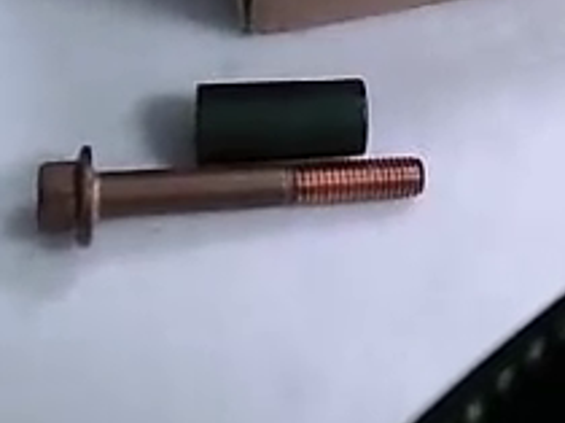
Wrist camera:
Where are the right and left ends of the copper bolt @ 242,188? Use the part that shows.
424,178 and 38,199

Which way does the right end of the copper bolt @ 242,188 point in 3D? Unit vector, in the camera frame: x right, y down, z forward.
x=0.99, y=-0.04, z=0.10

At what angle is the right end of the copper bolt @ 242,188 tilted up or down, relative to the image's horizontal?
3° up.

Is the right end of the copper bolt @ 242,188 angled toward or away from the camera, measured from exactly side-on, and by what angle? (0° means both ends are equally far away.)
4° away.

